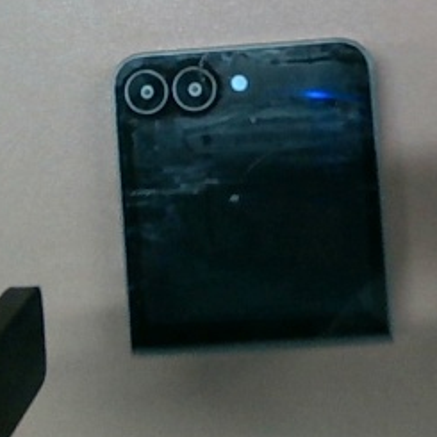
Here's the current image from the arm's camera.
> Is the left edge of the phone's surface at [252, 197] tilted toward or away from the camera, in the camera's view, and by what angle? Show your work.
Normal (right, down, forward): x=-0.14, y=0.21, z=-0.97
Result: away from the camera by 5 deg
